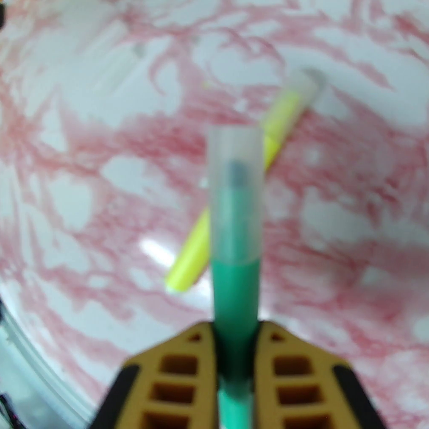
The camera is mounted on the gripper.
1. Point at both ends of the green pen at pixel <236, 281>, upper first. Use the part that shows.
<236, 125> and <237, 428>
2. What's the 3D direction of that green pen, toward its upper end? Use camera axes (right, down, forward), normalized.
[-0.02, -0.97, -0.24]
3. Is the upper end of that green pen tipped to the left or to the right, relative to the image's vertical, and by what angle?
0°
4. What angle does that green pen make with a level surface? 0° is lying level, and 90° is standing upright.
8°
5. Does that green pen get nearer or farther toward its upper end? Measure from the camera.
Nearer
